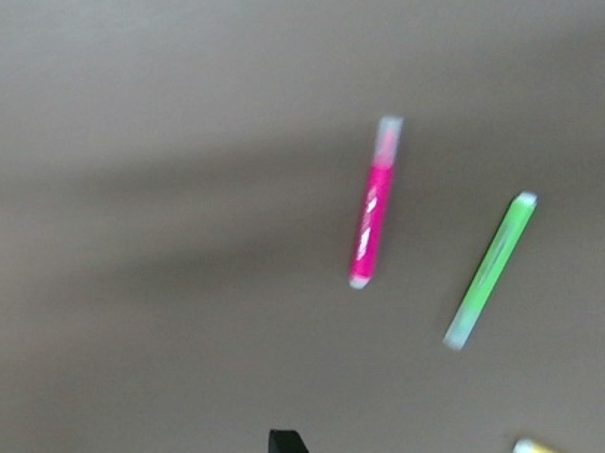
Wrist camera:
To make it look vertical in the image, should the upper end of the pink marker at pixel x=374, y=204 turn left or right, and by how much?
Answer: turn it 11 degrees left
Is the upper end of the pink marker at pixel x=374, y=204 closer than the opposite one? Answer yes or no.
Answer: yes
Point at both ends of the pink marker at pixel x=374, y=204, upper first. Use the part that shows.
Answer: x=391, y=116 and x=358, y=289
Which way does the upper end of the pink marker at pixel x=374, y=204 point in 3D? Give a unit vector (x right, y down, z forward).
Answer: [0.15, -0.96, -0.24]
